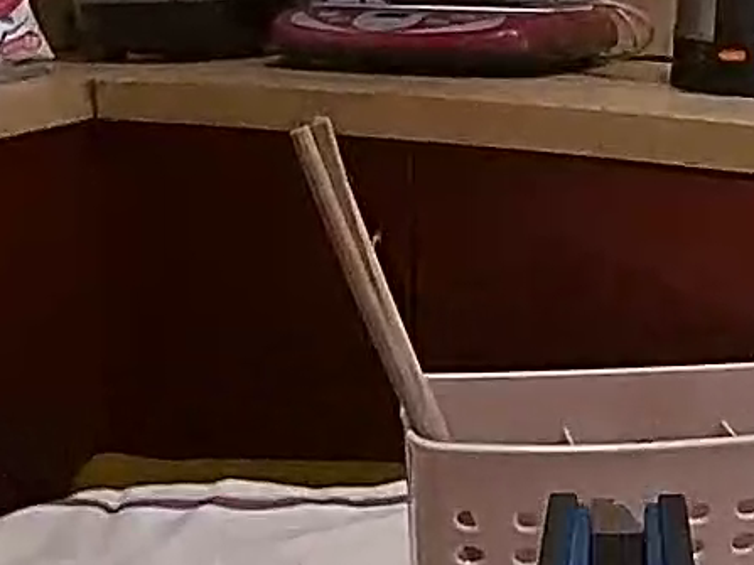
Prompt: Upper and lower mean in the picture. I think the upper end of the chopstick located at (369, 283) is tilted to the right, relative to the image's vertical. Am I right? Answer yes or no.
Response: No

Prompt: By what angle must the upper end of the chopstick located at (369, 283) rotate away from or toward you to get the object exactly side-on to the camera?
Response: Turn it 14 degrees away from me

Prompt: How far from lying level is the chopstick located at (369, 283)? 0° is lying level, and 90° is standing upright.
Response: 69 degrees

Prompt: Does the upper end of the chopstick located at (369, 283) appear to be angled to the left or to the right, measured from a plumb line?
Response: Left

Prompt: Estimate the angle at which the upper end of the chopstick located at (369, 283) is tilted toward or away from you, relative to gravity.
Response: 3 degrees away

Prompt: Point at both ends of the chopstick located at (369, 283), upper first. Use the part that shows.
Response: (306, 123) and (435, 443)

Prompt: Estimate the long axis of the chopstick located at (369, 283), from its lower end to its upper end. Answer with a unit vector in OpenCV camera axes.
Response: [-0.37, -0.90, -0.24]

